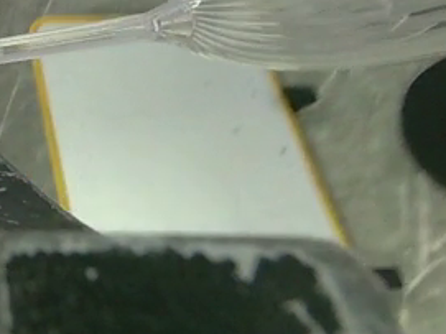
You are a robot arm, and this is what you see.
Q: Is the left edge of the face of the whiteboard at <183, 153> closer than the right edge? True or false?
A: true
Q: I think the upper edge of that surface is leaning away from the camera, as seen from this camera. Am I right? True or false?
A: true
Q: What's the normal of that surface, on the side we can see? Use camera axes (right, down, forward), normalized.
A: (0.46, -0.39, -0.80)
